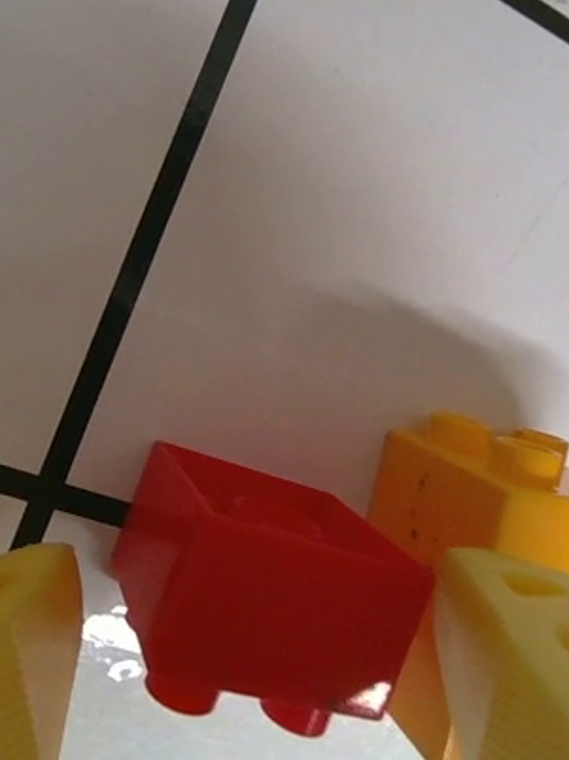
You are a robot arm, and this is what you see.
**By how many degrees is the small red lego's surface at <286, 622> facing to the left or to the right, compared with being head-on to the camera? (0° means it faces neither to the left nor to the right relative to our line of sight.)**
right by 21°

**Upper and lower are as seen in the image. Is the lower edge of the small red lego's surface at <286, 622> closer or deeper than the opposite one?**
deeper

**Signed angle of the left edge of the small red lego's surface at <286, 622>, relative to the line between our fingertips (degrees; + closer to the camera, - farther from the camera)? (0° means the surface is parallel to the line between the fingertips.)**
16

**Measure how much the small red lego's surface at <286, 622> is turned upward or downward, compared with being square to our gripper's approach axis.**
up by 20°

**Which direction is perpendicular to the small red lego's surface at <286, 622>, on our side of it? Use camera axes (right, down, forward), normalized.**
[0.31, 0.20, -0.93]

